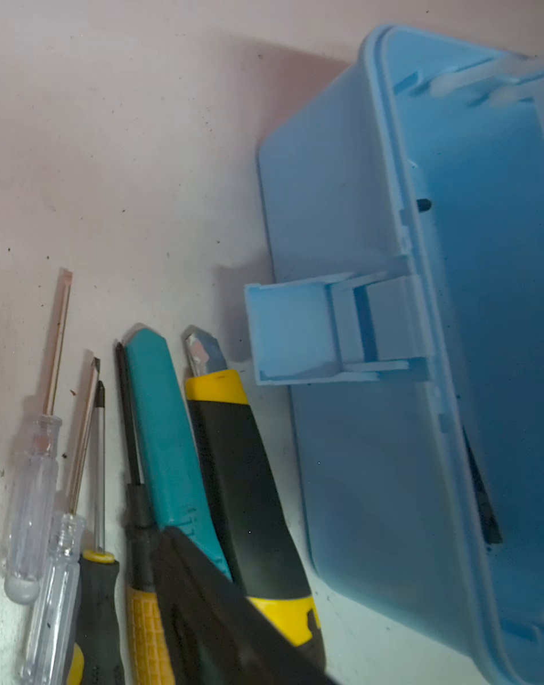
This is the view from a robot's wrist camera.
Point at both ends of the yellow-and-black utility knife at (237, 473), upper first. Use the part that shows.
(194, 327) and (295, 667)

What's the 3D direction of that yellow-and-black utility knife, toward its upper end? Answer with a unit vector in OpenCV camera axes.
(-0.28, -0.96, 0.01)

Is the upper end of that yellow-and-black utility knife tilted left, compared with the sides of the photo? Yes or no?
yes

